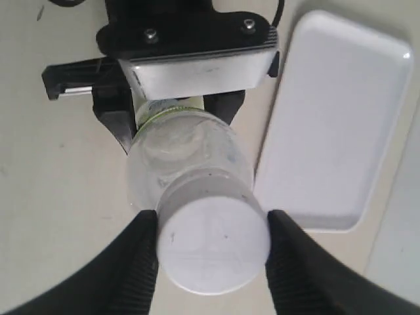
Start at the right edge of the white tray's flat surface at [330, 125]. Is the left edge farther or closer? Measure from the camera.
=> Closer
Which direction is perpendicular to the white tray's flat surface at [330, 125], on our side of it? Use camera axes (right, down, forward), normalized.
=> (0.38, 0.28, -0.88)
